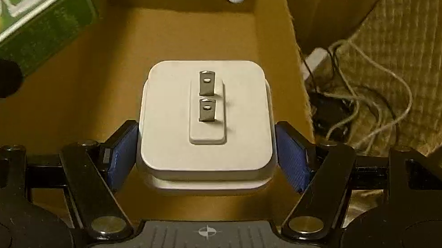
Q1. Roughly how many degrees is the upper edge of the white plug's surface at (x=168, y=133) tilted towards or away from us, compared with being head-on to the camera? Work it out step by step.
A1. Normal (right, down, forward): (0.05, -0.45, -0.89)
Result: 25° away from us

